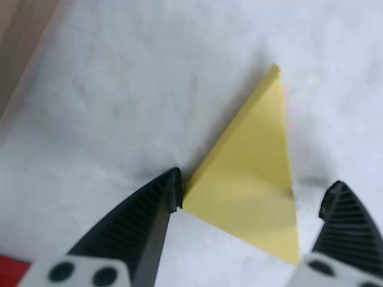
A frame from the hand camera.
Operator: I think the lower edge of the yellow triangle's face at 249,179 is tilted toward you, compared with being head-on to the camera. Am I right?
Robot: Nope
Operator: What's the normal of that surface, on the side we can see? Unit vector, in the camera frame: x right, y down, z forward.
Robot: [-0.04, 0.46, -0.89]
